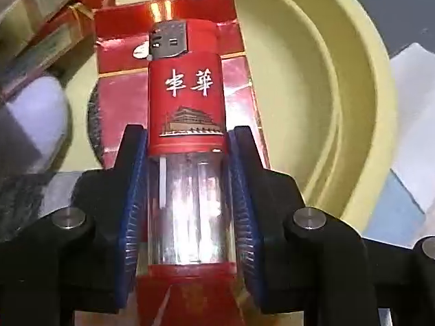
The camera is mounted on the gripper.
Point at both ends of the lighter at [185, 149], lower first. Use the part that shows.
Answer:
[186, 278] and [184, 19]
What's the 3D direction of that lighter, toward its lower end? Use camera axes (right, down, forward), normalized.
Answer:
x=0.03, y=0.98, z=-0.20
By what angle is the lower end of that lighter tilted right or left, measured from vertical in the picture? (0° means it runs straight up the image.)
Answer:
0 degrees
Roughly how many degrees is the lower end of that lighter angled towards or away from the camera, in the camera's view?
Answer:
15 degrees towards
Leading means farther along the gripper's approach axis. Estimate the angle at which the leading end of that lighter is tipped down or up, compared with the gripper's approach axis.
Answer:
46 degrees up
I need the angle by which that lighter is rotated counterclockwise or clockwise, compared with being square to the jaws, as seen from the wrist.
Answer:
0 degrees
